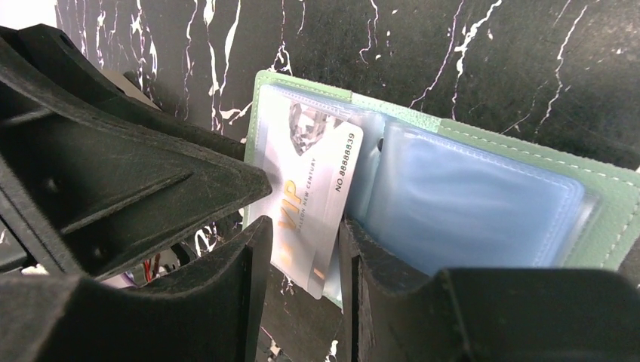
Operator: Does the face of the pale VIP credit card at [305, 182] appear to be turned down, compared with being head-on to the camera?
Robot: Yes
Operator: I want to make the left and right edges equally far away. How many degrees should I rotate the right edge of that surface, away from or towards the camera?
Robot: Turn it 44 degrees away from the camera
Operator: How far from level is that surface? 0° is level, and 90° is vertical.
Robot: 1 degree
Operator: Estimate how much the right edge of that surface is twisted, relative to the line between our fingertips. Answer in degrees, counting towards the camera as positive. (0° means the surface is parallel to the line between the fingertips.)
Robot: 41
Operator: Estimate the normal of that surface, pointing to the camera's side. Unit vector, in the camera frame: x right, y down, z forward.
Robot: x=-0.65, y=0.19, z=-0.74
